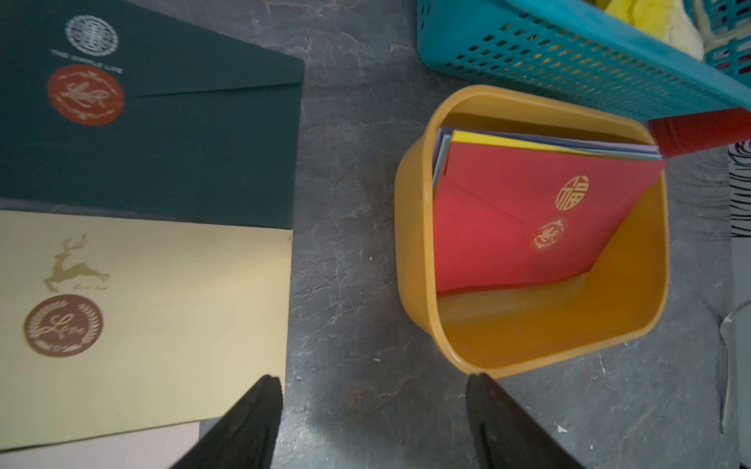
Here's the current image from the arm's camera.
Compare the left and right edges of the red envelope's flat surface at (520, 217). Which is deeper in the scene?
The right edge

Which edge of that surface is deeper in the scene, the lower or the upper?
The lower edge

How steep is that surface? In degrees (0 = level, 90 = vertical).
31°

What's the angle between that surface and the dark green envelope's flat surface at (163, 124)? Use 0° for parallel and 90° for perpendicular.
31°

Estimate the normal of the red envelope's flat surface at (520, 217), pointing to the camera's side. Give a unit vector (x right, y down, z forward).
(0.30, 0.50, -0.81)

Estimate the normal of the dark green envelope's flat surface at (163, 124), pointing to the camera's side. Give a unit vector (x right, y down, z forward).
(0.37, -0.02, -0.93)

